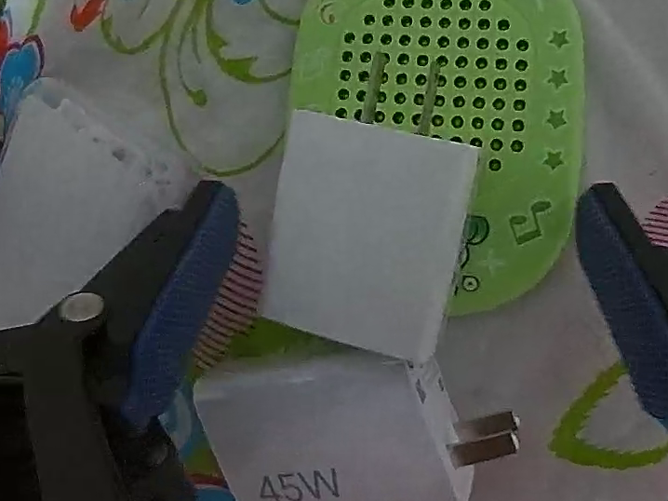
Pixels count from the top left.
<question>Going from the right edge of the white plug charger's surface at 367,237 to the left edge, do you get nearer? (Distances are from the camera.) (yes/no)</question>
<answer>no</answer>
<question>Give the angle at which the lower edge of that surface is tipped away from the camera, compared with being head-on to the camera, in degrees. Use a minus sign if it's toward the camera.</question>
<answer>7</answer>
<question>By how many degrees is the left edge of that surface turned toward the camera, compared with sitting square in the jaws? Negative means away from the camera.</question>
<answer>-12</answer>
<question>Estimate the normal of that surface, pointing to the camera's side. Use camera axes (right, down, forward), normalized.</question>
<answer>[-0.33, 0.14, -0.94]</answer>
